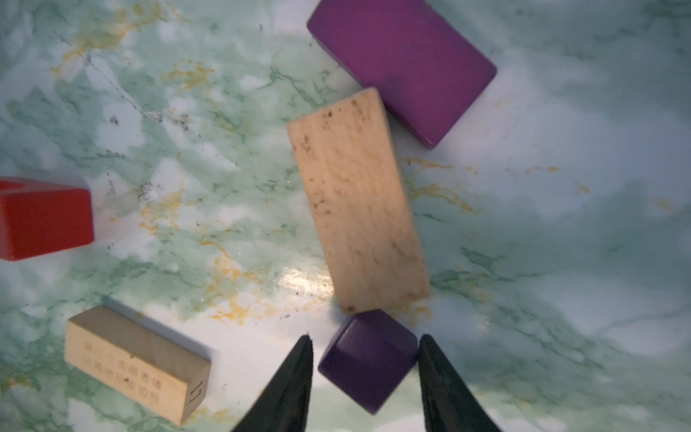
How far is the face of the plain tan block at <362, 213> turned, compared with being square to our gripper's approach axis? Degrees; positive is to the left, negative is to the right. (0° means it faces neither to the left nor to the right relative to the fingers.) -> 12
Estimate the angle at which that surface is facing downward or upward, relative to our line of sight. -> Down by 9°
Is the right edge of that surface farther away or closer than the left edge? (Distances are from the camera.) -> Closer
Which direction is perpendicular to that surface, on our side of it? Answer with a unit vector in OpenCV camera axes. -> x=-0.26, y=0.17, z=-0.95
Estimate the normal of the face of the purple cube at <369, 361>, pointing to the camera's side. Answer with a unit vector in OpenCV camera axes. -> x=-0.26, y=-0.04, z=-0.96
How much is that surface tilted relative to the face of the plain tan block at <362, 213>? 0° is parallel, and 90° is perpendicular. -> 12°
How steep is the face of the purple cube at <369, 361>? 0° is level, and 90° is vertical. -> 10°
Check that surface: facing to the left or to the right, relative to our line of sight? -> Left
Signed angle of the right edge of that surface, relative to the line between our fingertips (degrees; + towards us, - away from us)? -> 12
